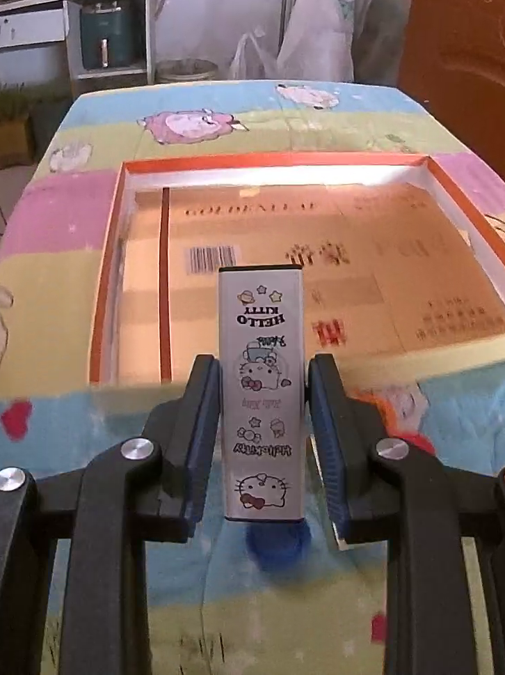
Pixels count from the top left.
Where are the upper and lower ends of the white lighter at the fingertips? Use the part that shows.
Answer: (261, 265) and (268, 521)
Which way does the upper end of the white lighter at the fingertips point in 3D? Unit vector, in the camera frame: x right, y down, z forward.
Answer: [-0.02, -0.99, 0.10]
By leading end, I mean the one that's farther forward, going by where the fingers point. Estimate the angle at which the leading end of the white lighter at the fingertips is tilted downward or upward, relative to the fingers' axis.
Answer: 58° up.
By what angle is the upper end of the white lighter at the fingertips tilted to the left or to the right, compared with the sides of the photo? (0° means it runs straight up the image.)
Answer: 2° left.
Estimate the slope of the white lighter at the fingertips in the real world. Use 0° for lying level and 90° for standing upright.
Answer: 32°.
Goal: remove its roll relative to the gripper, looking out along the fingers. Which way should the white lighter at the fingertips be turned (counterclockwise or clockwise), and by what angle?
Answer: Turn it 2° CW.
